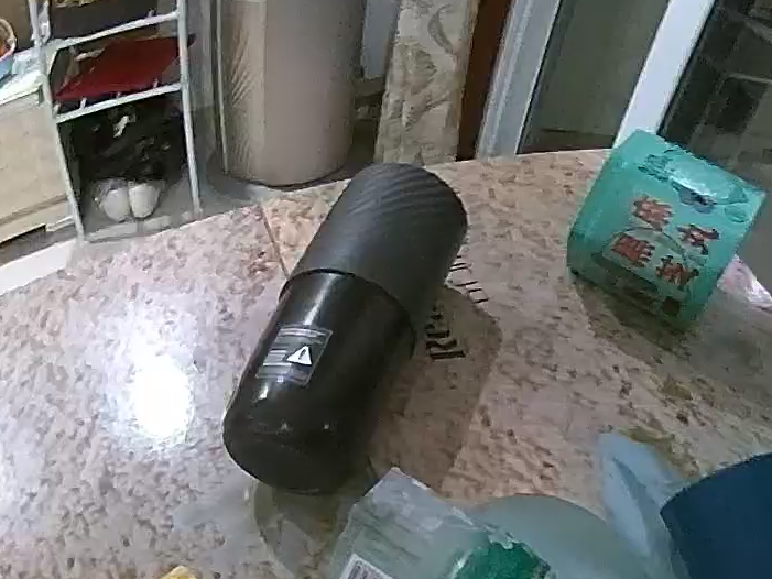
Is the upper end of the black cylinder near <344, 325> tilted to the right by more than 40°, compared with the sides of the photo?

no

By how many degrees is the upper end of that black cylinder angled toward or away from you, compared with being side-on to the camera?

away by 36°

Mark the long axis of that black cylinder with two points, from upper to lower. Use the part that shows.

<431, 173> and <269, 484>

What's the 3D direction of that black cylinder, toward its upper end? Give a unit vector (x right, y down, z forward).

[0.35, -0.70, 0.62]

